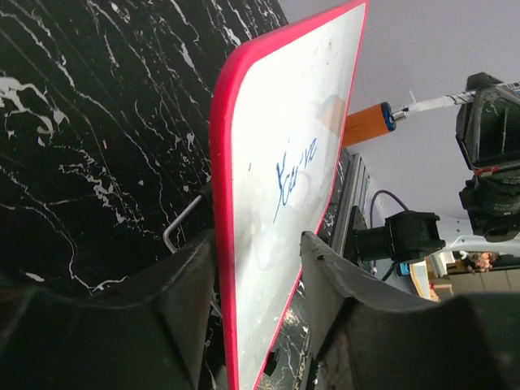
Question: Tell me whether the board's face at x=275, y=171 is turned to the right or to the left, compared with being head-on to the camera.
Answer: right

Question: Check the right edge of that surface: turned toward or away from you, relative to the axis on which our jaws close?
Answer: away

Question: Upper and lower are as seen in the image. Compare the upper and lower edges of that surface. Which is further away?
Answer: lower

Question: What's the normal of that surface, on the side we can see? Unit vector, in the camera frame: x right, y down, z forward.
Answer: x=0.92, y=0.24, z=-0.29

